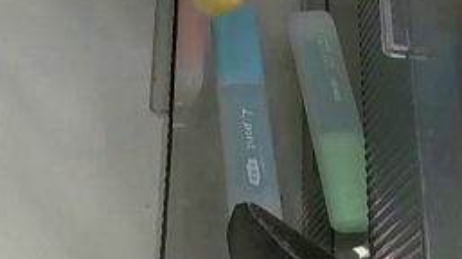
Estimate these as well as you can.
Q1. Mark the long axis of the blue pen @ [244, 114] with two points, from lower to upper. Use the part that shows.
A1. [255, 219] and [233, 9]

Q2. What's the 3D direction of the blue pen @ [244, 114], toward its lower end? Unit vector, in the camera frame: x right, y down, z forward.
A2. [0.09, 0.91, -0.40]

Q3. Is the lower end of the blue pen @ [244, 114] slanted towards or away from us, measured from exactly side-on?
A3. Towards us

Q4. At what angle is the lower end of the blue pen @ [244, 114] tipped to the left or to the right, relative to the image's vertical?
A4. 6 degrees to the right

